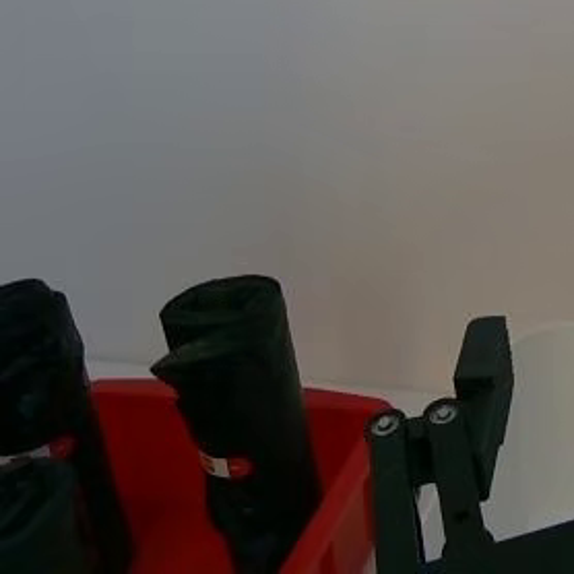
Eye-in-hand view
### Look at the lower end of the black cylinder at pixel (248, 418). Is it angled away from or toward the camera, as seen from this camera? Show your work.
Ends: lower (284, 567); upper (214, 280)
Axis, upper to lower (right, down, forward): [0.21, 0.86, 0.47]
Result: away from the camera

